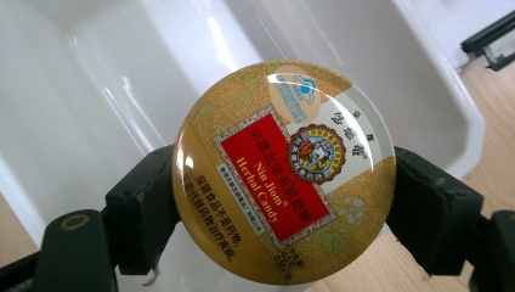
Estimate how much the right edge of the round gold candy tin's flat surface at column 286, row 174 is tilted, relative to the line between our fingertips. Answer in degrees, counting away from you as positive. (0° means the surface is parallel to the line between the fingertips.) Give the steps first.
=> Normal (right, down, forward): (0.01, 0.03, -1.00)
Line between the fingertips: (1.00, 0.01, 0.01)
Result: 0
